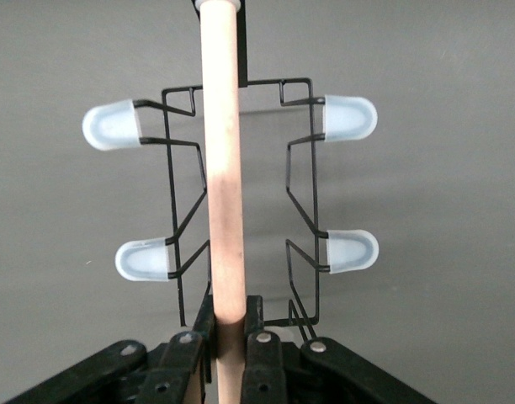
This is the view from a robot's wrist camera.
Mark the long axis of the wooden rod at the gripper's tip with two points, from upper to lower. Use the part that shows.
(216, 0) and (233, 403)
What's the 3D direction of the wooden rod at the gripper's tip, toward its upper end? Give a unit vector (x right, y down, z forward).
x=-0.03, y=-0.99, z=-0.14
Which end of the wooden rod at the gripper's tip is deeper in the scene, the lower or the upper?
the lower end
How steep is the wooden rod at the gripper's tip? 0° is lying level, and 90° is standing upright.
2°
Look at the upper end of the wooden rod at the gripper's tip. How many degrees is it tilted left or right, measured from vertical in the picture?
2° left
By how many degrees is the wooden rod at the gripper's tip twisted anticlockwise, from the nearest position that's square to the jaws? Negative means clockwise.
0
